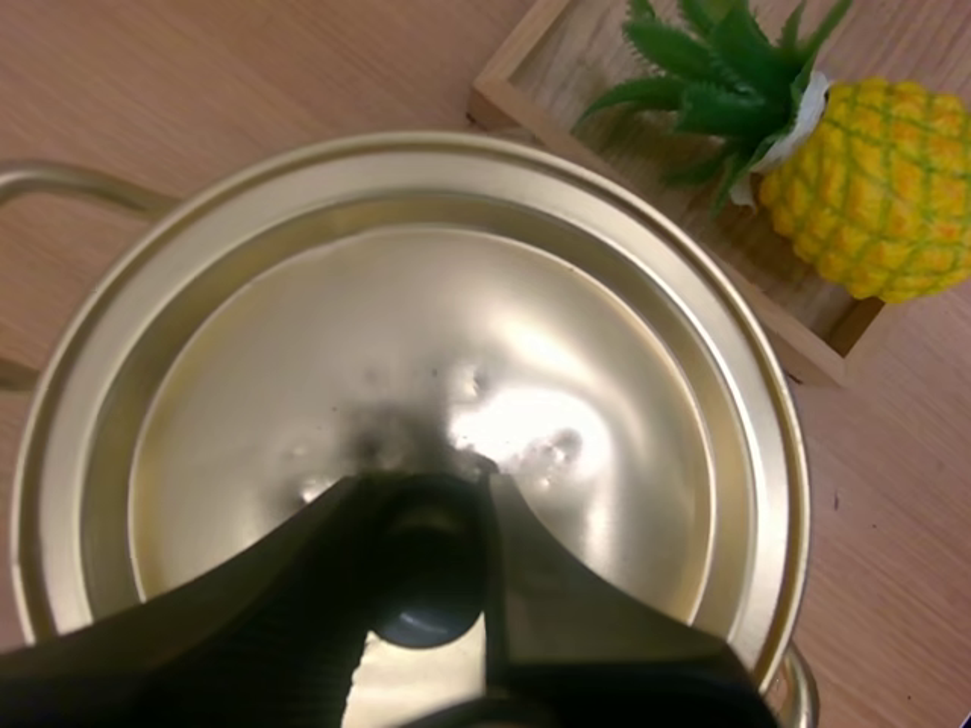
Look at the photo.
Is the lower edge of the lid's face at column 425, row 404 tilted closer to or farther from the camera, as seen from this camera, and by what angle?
Farther by 7°
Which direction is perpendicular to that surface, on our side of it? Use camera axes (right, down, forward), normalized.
[0.04, 0.06, -1.00]
